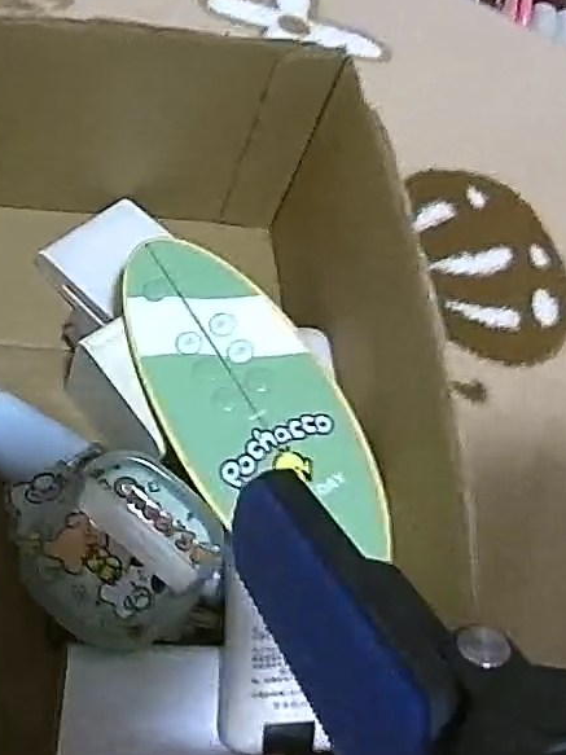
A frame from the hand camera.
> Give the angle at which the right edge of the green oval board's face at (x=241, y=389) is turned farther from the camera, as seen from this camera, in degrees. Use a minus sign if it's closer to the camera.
0
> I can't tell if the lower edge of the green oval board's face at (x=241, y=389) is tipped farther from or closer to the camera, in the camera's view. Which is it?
Closer.
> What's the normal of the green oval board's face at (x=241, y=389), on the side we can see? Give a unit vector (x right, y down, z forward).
(0.05, -0.43, -0.90)
